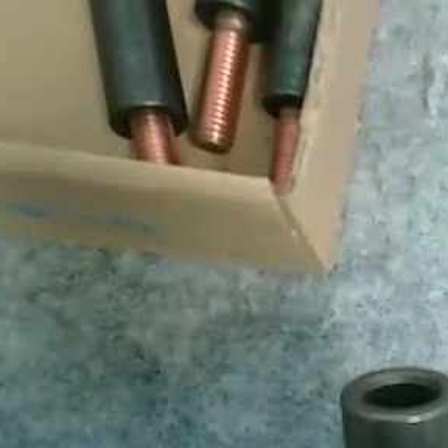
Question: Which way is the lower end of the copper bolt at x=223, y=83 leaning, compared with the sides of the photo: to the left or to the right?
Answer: left

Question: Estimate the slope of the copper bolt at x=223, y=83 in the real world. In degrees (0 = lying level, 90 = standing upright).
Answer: 11 degrees

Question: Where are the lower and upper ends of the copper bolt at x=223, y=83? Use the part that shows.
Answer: x=211, y=151 and x=237, y=10

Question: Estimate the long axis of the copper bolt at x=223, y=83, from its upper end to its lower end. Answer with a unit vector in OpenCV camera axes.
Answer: x=-0.21, y=0.98, z=-0.05

